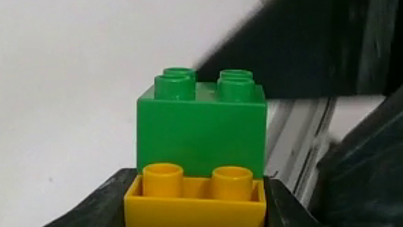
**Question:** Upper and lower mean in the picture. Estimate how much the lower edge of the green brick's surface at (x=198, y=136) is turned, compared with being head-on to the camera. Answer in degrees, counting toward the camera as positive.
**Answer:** -13

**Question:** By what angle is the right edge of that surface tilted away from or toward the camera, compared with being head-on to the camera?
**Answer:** 3 degrees toward the camera

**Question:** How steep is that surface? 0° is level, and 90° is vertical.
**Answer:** 56 degrees

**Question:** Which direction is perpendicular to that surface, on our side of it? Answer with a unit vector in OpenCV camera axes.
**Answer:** [-0.05, 0.18, -0.98]

